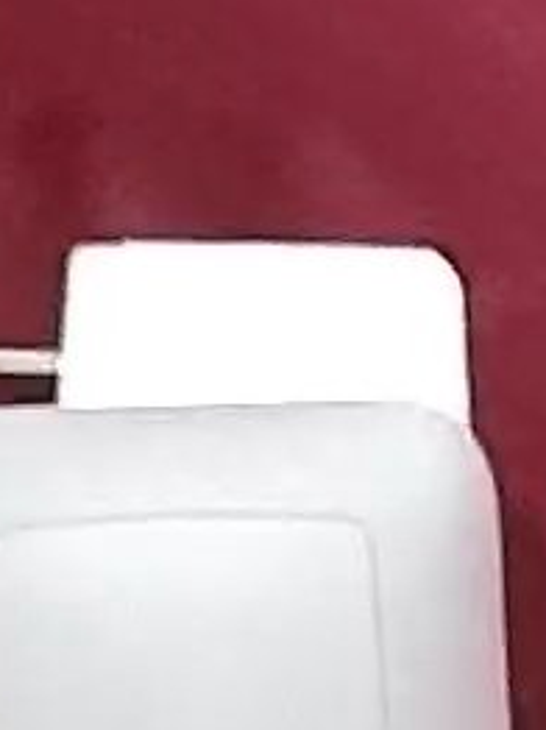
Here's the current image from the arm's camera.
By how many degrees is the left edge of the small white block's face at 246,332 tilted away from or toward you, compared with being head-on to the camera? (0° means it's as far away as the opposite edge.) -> 1° away from me
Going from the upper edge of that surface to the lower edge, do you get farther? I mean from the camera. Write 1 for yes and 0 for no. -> 0
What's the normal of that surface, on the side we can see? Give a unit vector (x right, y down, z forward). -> (0.01, -0.52, -0.85)
